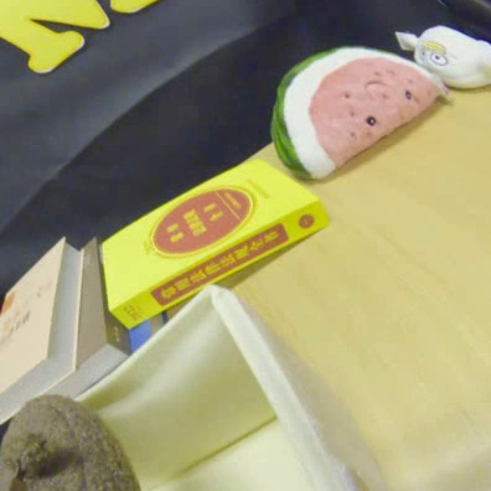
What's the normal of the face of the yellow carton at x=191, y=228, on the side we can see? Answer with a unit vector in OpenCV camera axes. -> (-0.37, -0.72, -0.59)
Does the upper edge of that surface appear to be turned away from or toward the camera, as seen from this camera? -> away from the camera
